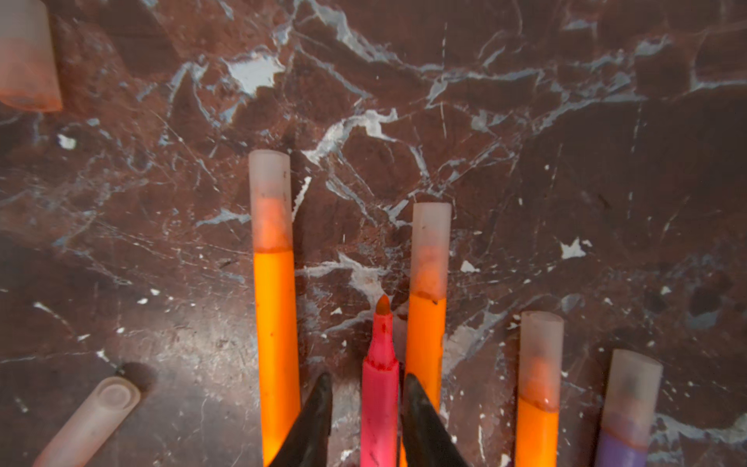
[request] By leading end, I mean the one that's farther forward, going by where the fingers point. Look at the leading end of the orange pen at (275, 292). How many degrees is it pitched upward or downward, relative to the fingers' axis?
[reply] 67° upward.
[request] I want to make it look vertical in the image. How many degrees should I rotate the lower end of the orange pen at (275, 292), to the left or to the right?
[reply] Turn it 3° to the left.
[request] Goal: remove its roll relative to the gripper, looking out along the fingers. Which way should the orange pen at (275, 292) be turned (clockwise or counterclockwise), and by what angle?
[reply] Turn it 1° clockwise.
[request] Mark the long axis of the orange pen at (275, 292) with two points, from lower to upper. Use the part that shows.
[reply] (283, 460) and (268, 150)
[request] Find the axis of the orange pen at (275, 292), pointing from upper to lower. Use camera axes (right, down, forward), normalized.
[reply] x=0.02, y=1.00, z=0.07
